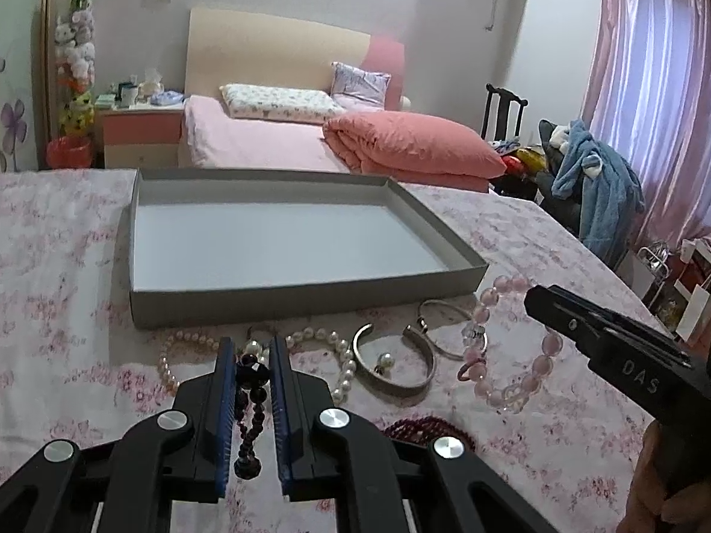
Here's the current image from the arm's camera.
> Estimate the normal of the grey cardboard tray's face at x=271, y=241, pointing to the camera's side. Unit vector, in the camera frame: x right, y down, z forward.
(0.28, -0.79, -0.55)
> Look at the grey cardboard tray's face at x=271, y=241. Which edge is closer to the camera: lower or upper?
lower
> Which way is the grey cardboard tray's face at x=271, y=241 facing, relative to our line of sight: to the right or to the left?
right
